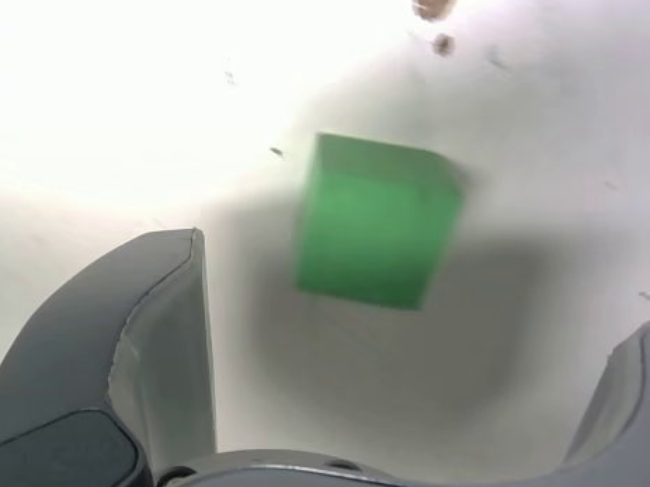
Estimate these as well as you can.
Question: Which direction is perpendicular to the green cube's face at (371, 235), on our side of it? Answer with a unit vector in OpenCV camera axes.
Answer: x=-0.01, y=0.44, z=-0.90

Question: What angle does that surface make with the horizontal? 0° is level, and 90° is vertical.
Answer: 2°

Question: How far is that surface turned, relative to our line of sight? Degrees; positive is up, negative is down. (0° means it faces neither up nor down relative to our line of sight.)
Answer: -25

